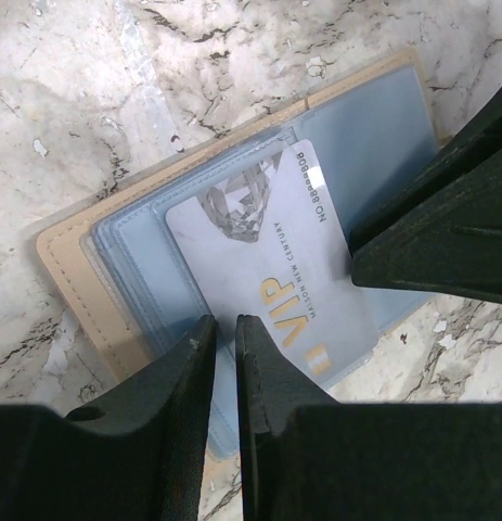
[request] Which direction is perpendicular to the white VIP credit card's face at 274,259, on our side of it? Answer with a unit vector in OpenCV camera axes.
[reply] x=0.49, y=0.16, z=-0.86
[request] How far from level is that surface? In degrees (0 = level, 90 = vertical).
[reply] 1°
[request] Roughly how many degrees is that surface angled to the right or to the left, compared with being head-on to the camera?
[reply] right by 32°
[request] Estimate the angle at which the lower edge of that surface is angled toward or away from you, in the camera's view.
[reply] away by 11°
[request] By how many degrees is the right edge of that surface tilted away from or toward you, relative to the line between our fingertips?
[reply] away by 28°
